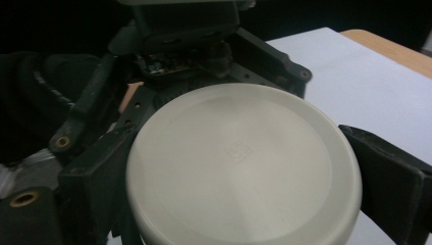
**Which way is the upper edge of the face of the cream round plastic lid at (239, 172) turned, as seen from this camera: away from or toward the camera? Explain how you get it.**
Normal (right, down, forward): x=0.00, y=-0.65, z=-0.76
Result: away from the camera

